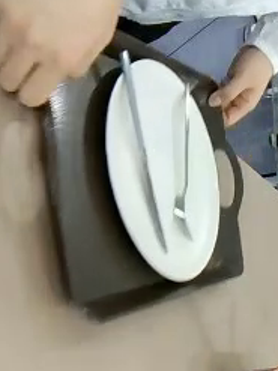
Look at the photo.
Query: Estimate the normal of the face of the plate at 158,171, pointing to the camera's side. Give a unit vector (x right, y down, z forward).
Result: (0.77, -0.15, -0.62)
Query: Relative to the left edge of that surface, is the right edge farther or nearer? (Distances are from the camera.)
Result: Farther.
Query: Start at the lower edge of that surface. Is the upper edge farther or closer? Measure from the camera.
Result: Farther.
